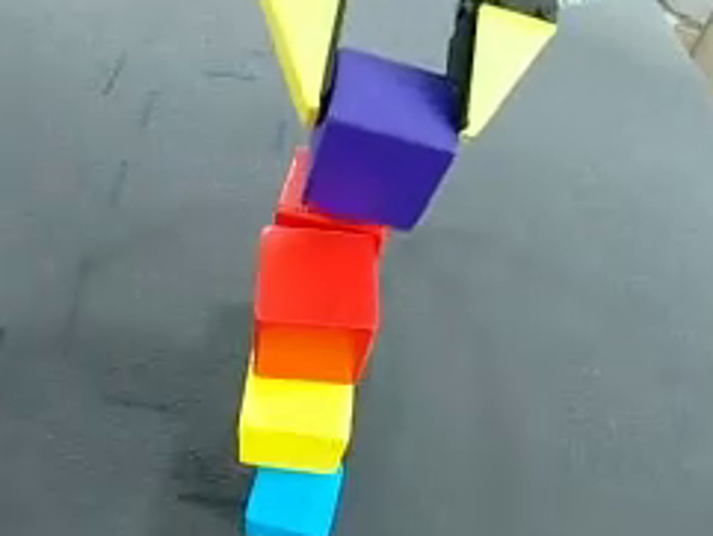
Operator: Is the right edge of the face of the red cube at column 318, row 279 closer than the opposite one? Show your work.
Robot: Normal (right, down, forward): x=0.18, y=-0.58, z=-0.80
Result: No
